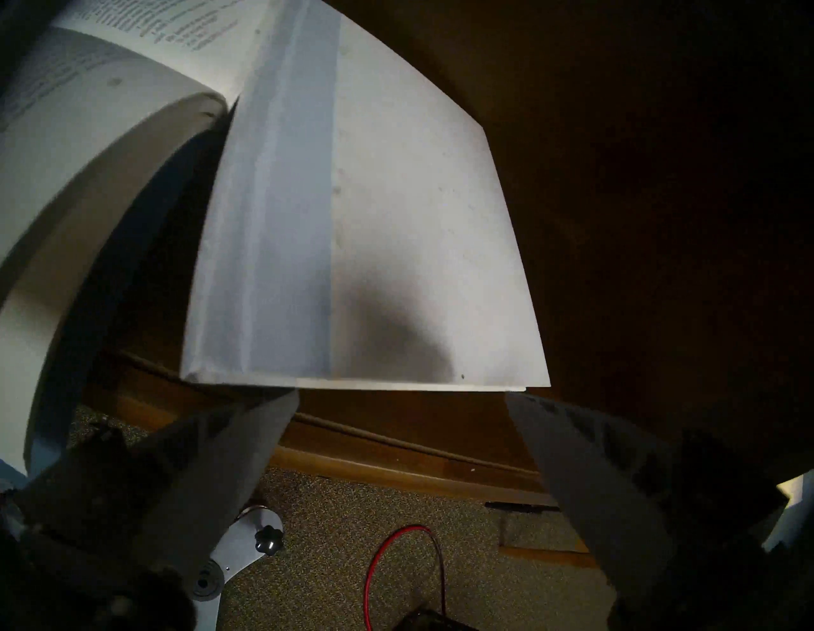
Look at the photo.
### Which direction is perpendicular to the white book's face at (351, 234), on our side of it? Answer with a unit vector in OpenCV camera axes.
x=0.67, y=-0.29, z=-0.69

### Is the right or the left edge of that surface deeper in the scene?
right

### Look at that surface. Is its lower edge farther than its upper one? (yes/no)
no

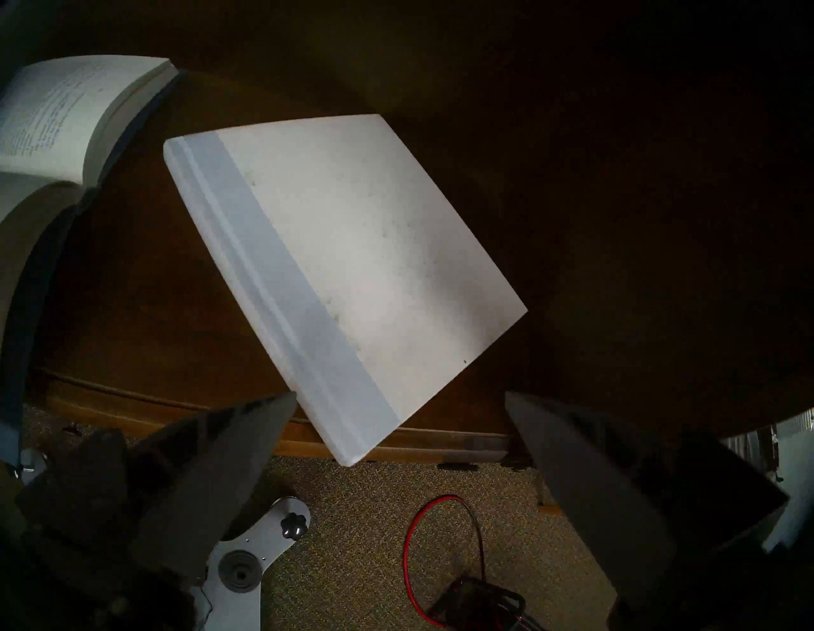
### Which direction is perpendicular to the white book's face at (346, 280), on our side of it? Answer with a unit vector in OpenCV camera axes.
x=0.45, y=-0.37, z=-0.81

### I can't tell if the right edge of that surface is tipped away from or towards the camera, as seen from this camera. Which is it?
away

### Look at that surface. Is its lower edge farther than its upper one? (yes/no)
no

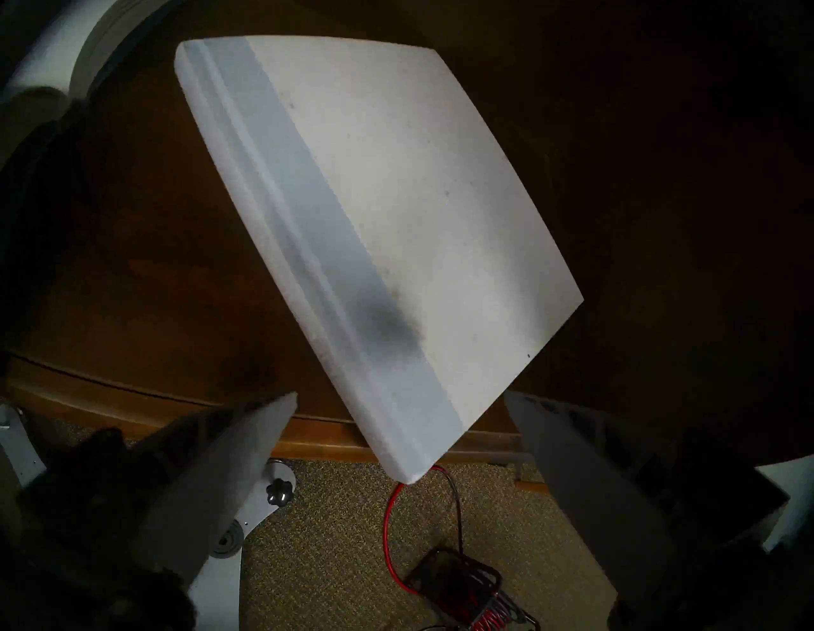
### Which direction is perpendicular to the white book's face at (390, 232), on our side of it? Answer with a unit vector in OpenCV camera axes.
x=0.52, y=-0.24, z=-0.82

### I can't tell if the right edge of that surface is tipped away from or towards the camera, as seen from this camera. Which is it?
away

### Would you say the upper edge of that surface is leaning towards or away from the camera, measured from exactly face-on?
away

